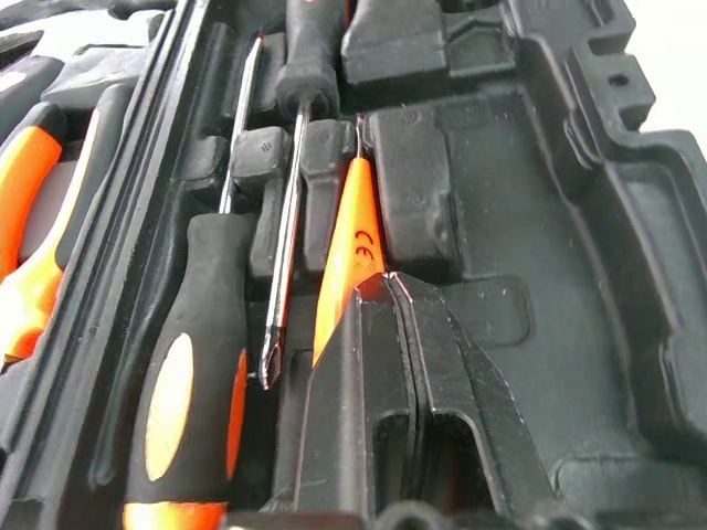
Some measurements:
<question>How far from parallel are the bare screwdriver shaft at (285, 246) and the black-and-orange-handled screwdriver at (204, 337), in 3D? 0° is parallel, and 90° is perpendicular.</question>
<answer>4°</answer>
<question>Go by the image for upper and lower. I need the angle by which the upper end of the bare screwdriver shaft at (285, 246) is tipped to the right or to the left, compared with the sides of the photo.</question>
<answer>7° to the right</answer>
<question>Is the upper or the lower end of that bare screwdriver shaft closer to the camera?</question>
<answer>the lower end</answer>
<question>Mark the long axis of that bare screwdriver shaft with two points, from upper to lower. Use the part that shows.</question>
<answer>(304, 101) and (268, 389)</answer>
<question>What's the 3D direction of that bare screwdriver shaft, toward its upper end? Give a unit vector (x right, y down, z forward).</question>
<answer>[0.04, -0.89, 0.44]</answer>
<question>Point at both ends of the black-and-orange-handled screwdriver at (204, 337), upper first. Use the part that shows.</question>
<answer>(236, 171) and (169, 529)</answer>
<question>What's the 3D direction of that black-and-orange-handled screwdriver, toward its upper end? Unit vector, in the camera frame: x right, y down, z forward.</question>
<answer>[0.01, -0.86, 0.51]</answer>
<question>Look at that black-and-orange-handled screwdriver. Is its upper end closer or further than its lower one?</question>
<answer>further</answer>
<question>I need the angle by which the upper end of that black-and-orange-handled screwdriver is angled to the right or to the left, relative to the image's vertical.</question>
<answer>11° to the right</answer>
